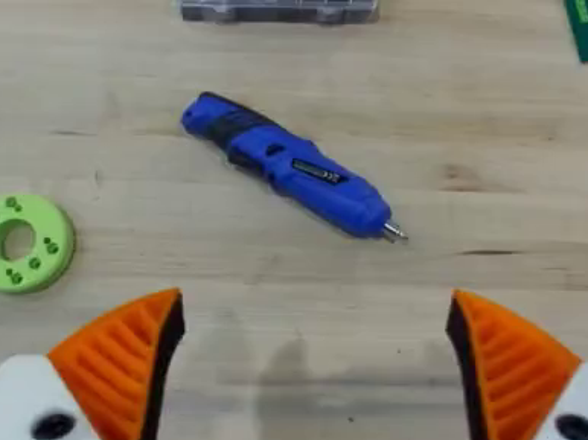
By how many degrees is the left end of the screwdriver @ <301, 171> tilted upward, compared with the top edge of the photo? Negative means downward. 34
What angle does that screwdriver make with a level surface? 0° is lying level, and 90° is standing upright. 1°
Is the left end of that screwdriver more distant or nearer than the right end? More distant
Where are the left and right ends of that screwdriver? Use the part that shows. <192, 99> and <405, 240>
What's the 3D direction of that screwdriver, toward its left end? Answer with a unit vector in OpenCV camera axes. [-0.82, -0.55, 0.17]
